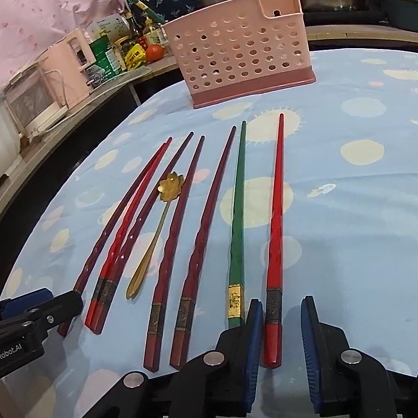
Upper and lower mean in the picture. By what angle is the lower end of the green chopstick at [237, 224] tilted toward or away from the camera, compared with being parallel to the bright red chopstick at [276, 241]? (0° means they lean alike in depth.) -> 3 degrees toward the camera
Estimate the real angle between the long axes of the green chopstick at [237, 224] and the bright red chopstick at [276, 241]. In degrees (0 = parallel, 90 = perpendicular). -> 6 degrees
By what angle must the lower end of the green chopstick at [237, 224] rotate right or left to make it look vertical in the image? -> turn it 2 degrees right
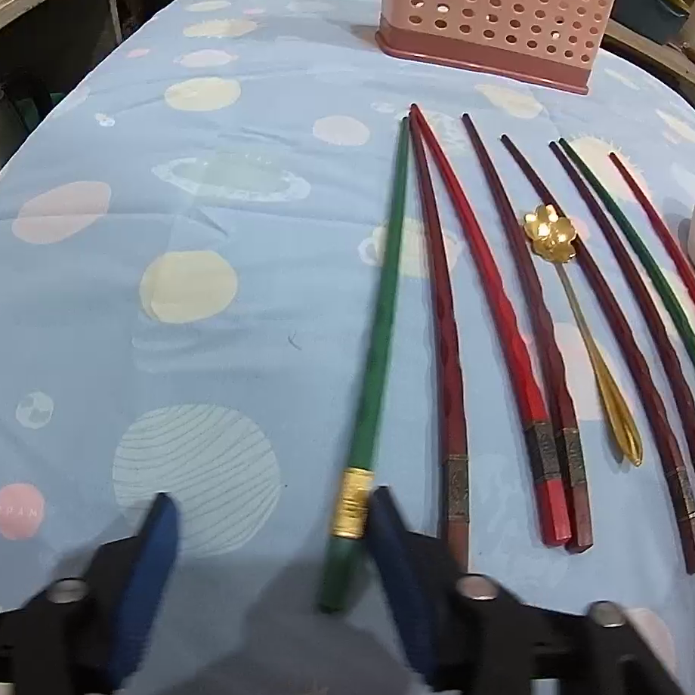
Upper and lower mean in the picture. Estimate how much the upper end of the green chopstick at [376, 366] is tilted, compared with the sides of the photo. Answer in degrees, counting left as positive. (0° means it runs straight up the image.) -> -9
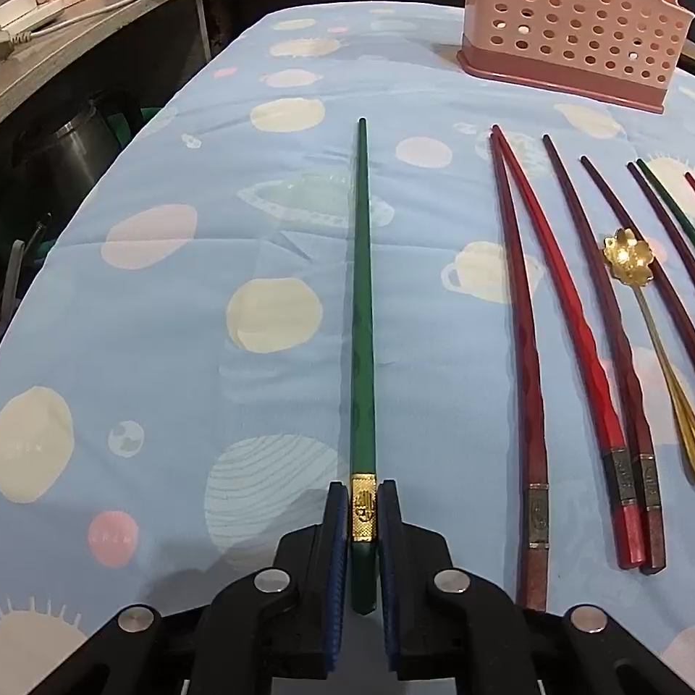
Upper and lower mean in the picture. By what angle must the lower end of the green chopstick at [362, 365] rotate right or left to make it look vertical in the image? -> 0 degrees
